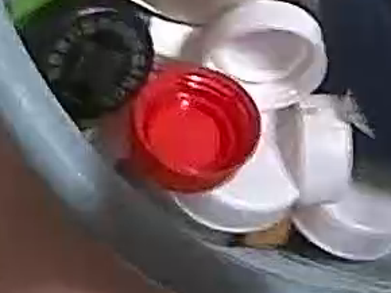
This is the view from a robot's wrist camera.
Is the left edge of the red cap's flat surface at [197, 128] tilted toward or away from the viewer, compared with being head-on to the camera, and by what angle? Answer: 23° toward
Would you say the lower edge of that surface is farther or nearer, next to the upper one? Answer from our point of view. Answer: nearer
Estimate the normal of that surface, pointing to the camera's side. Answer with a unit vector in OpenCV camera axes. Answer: x=0.38, y=-0.12, z=-0.91
